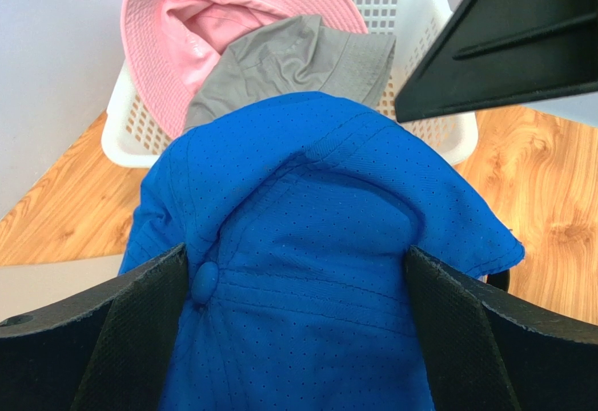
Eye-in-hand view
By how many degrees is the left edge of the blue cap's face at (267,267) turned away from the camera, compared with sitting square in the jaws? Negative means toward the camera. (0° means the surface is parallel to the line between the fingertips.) 4
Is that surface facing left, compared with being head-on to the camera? Yes
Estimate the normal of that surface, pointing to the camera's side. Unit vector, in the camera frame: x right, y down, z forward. [-0.07, -0.17, -0.98]
